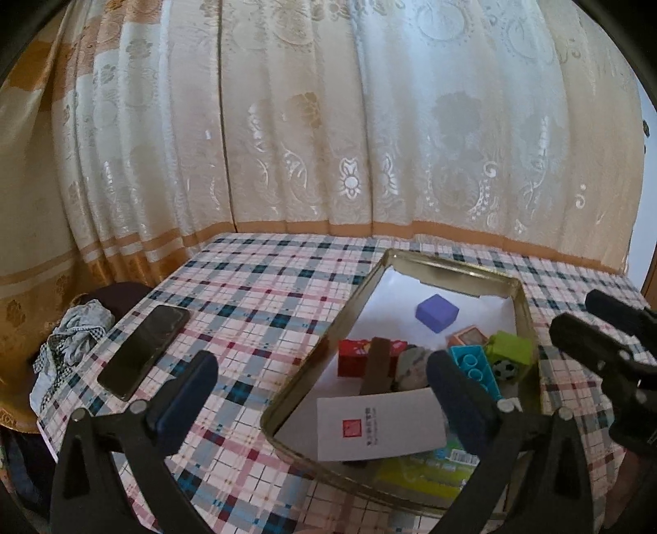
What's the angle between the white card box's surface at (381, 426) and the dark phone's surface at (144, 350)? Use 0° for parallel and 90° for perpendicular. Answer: 19°
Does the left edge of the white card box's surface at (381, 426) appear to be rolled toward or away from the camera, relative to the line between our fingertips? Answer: Away
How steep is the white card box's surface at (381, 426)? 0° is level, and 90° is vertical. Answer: 21°
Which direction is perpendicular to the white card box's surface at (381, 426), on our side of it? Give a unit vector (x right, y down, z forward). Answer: x=-0.16, y=-0.63, z=-0.76
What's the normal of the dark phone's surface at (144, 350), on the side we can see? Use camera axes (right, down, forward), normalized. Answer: x=-0.05, y=-0.85, z=-0.53
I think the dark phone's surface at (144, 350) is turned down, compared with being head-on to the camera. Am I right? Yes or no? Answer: No
